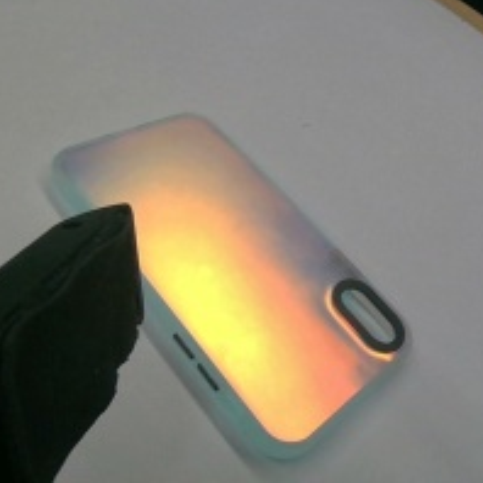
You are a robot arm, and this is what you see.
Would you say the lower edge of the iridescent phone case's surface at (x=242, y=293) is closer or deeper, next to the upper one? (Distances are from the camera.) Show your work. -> Normal (right, down, forward): x=0.20, y=-0.62, z=-0.76
Result: closer
